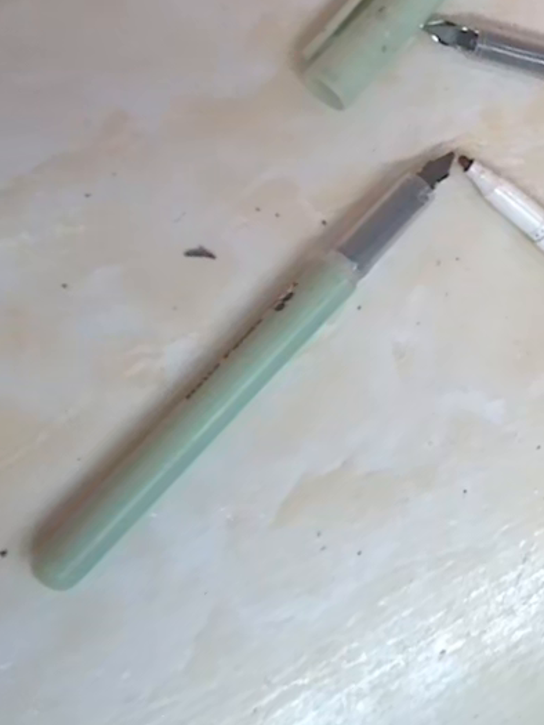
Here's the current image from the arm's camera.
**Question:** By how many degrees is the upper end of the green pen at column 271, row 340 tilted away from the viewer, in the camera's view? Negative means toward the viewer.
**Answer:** 6

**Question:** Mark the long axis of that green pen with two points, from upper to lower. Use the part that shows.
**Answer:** column 451, row 150 and column 42, row 582

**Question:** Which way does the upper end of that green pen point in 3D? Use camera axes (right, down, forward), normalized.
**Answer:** x=0.67, y=-0.74, z=0.08

